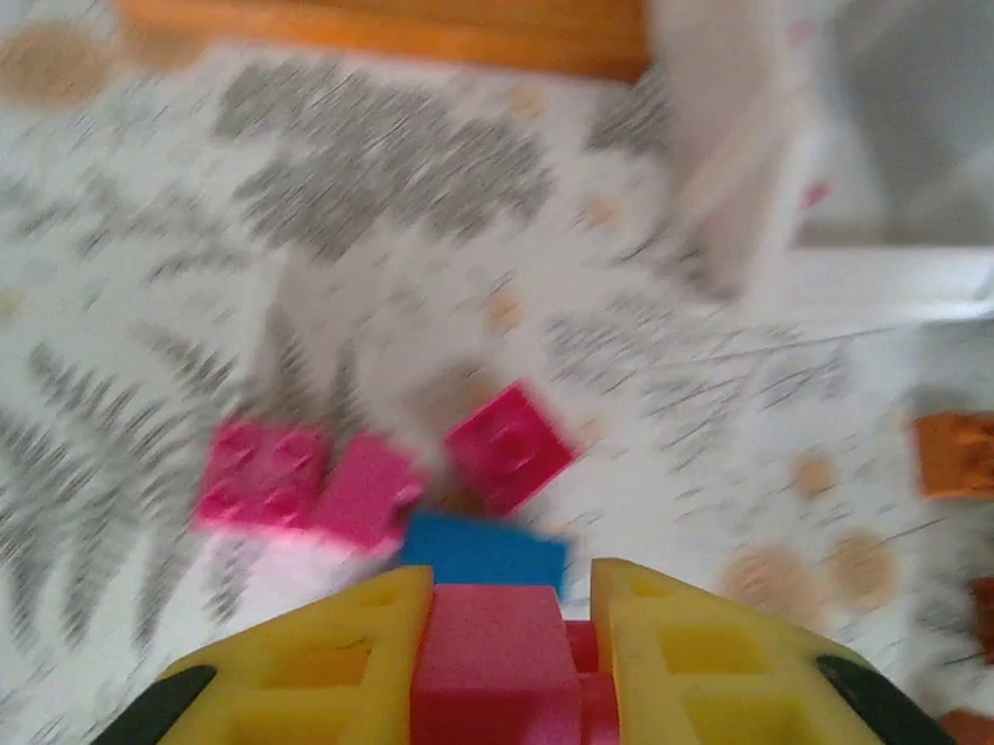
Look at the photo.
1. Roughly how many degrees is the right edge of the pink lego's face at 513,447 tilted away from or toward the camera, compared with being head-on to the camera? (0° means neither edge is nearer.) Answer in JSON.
{"direction": "away", "degrees": 13}
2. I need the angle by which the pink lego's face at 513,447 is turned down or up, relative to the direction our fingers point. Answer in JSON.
{"direction": "up", "degrees": 41}
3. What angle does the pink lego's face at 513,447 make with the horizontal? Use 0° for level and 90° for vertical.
2°
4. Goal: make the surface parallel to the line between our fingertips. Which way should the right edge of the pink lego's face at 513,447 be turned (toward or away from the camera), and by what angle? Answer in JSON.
{"turn": "toward", "degrees": 13}
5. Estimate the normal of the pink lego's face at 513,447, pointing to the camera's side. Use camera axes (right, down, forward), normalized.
(0.20, -0.26, -0.95)
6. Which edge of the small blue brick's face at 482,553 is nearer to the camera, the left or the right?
Left
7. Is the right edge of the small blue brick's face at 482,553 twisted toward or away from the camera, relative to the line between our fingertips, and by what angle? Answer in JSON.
{"direction": "away", "degrees": 12}
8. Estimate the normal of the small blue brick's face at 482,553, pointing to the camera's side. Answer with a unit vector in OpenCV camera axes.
(0.18, -0.26, -0.95)
